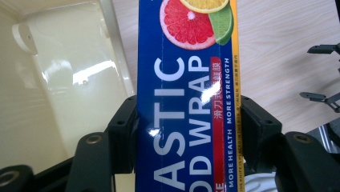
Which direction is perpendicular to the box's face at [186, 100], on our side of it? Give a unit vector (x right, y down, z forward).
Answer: x=0.02, y=-0.13, z=-0.99
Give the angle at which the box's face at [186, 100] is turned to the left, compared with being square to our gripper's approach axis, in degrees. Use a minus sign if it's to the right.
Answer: -1
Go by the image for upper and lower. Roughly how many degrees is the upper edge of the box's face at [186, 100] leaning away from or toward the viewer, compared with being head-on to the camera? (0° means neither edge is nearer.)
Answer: 6° away from the viewer.
